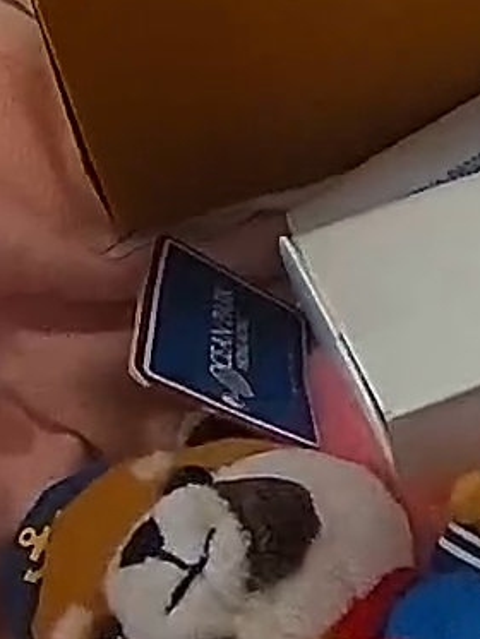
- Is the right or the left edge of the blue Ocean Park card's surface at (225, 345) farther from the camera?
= Right
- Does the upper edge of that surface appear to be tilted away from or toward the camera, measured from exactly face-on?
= Away
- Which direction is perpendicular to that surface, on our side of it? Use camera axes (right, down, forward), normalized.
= (0.39, -0.79, -0.47)
